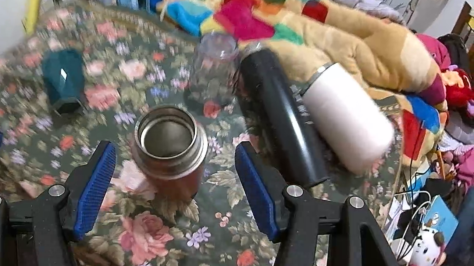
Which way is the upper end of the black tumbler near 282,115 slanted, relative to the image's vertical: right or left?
left
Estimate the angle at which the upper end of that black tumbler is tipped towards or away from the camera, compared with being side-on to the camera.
away by 27 deg
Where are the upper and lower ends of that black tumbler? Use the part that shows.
249,45 and 308,188
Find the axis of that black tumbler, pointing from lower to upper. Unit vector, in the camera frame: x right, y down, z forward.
(-0.27, -0.88, 0.40)
